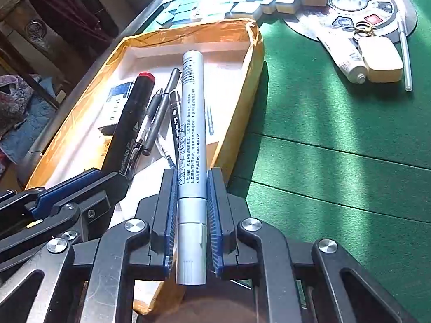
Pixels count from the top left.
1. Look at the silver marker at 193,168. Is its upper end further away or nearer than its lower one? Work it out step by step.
Ends: upper 193,50; lower 192,285
Axis, lower to upper (right, down, forward): (-0.04, -0.91, 0.40)
Result: further away
